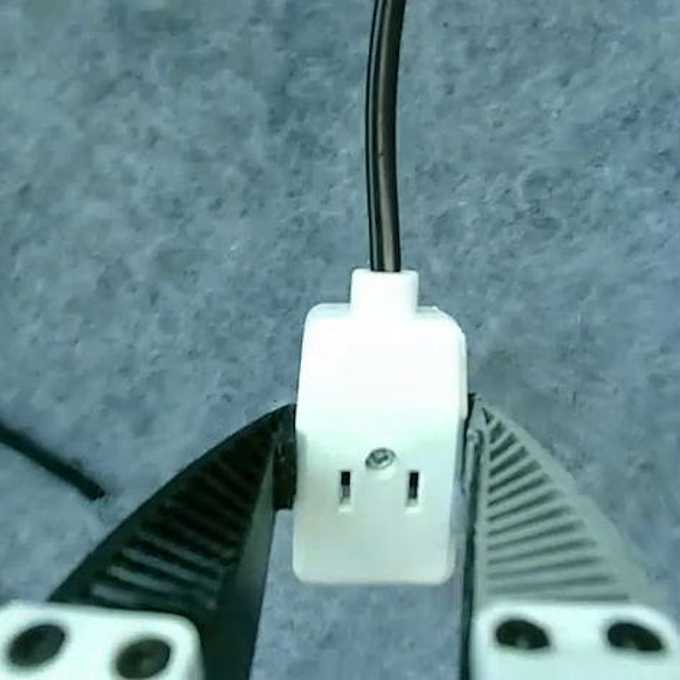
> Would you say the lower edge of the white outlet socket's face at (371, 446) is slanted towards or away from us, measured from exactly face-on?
away from us
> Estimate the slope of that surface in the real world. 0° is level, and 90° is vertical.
13°
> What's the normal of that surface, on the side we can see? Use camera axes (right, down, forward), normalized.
[-0.03, 0.09, -1.00]
